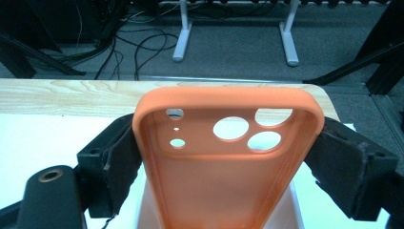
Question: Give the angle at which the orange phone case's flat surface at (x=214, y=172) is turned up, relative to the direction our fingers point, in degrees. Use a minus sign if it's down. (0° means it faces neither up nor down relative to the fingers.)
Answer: -19

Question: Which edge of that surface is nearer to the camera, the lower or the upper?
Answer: Upper.

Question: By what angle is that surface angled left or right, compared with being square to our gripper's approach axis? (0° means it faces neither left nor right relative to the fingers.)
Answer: 0°.

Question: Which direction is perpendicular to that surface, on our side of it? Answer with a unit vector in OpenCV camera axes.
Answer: x=0.00, y=0.59, z=-0.80

